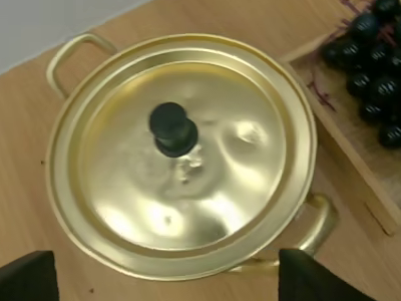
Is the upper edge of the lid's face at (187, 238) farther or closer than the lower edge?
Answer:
Farther.
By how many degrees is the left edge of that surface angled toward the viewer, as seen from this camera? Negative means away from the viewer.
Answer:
-11
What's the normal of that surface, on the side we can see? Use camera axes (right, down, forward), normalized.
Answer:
x=-0.16, y=-0.43, z=-0.89
